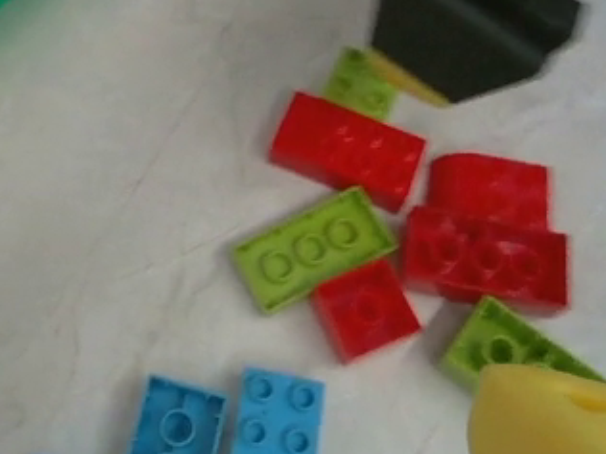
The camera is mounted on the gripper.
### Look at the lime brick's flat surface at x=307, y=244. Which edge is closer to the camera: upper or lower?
lower

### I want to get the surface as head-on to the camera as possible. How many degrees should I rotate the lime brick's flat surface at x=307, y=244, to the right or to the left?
turn it left by 8°

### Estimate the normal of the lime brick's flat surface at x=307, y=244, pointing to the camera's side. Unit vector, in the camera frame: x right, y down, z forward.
[0.13, -0.35, -0.93]

